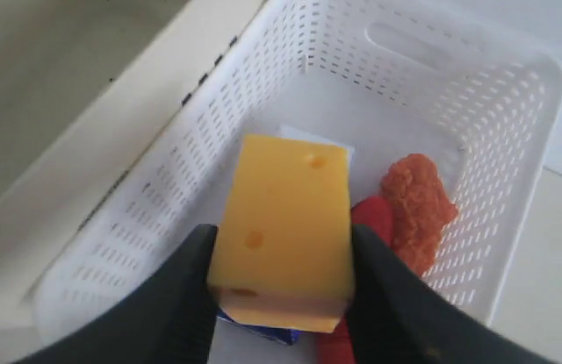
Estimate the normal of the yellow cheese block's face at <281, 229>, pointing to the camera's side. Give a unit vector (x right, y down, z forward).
[0.04, -0.62, -0.78]

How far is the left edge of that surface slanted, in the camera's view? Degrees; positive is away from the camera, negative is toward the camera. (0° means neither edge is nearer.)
-3

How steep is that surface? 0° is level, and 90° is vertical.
18°

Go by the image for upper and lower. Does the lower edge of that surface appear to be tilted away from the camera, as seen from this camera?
nope

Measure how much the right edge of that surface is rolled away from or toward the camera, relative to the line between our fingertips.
away by 1°

